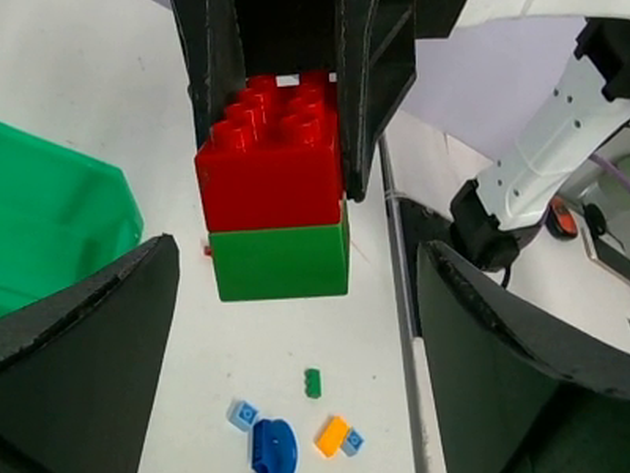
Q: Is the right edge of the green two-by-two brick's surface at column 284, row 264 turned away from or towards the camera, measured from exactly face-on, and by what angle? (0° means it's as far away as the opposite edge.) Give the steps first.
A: Normal (right, down, forward): (-0.01, 0.57, -0.82)
Result: towards the camera by 4 degrees
